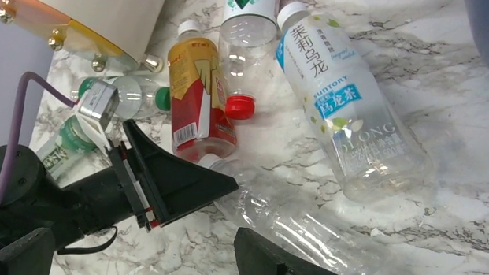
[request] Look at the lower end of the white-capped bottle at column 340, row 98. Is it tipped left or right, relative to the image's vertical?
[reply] Right
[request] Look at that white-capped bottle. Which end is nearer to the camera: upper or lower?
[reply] Lower
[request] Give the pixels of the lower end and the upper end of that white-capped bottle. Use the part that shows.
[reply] column 392, row 195 and column 288, row 3
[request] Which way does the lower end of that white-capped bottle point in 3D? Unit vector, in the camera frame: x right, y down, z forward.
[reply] x=0.32, y=0.82, z=-0.47
